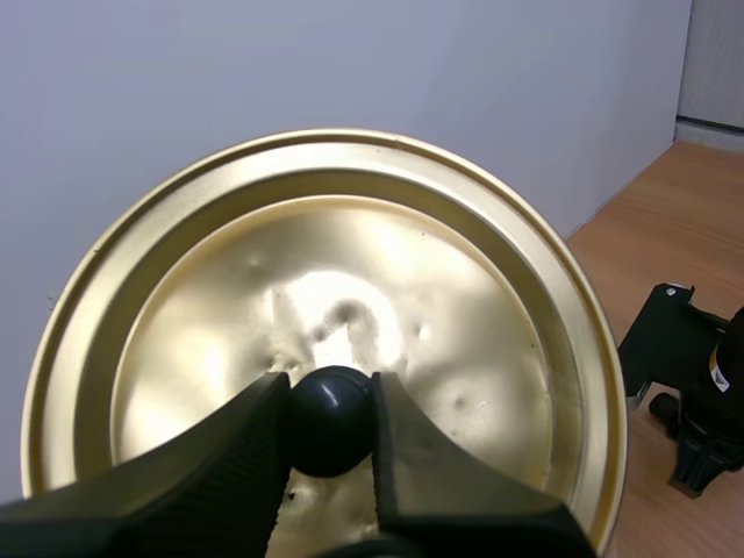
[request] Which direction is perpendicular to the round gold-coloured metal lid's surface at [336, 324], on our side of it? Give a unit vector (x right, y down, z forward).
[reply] x=0.00, y=-0.13, z=-0.99
